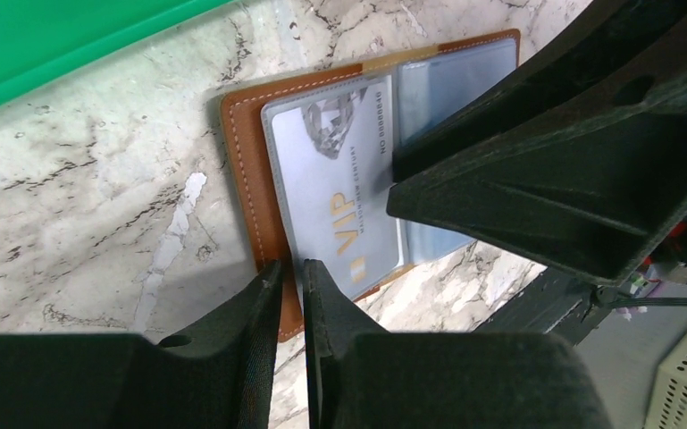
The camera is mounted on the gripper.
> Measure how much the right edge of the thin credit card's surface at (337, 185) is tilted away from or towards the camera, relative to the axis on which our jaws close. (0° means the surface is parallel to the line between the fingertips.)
away by 33 degrees
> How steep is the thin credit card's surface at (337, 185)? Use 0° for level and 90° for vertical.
3 degrees
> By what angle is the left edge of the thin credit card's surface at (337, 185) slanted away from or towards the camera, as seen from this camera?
towards by 38 degrees
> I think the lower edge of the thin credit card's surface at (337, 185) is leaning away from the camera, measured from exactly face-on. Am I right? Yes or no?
yes
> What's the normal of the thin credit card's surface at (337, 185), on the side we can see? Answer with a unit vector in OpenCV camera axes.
x=0.62, y=0.26, z=-0.74
